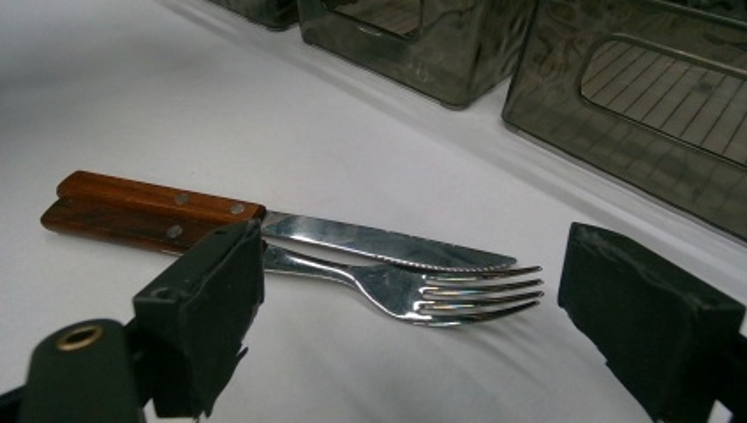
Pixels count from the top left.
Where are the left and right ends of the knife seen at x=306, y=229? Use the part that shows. x=60, y=179 and x=513, y=271
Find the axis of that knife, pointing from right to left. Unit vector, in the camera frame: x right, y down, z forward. x=-0.98, y=-0.19, z=0.11
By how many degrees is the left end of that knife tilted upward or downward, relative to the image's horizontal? 11° up
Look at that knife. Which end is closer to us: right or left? right
